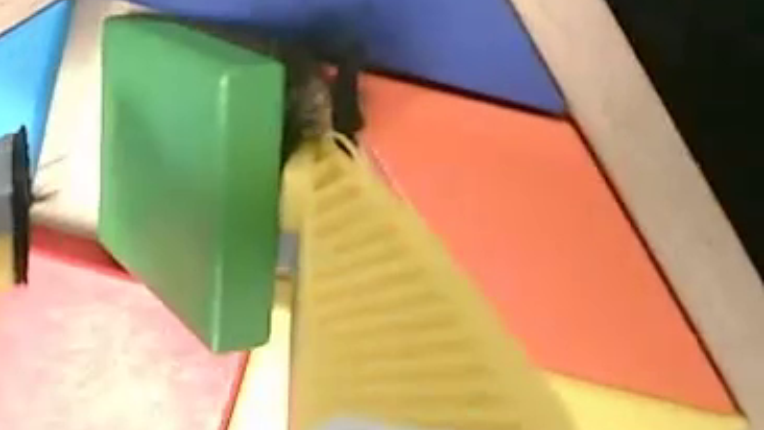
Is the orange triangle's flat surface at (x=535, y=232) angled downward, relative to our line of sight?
Yes
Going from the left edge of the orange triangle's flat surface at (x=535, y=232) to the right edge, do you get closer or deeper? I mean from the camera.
Deeper
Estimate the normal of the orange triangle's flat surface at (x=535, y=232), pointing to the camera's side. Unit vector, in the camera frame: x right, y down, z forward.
x=0.17, y=0.37, z=-0.91
